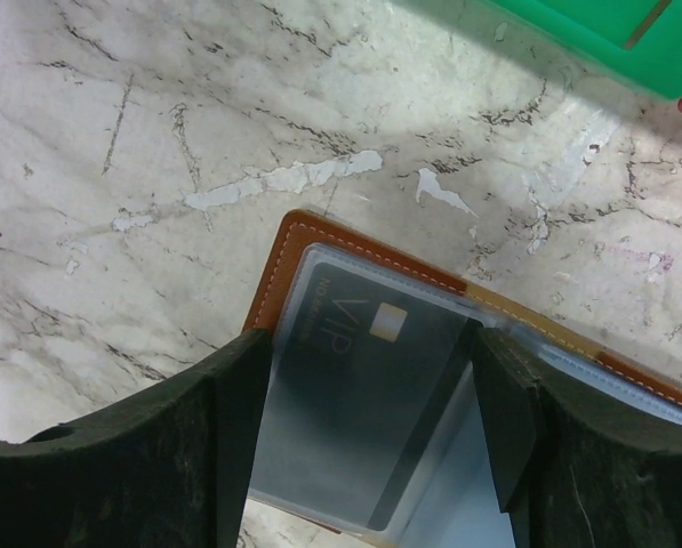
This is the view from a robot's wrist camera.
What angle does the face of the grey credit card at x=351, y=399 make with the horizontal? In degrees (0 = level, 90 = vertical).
2 degrees
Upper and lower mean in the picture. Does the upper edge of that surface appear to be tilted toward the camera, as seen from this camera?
Yes
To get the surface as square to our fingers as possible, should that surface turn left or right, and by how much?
Turn it 8 degrees right
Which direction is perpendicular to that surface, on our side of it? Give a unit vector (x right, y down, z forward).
[-0.21, 0.26, -0.94]
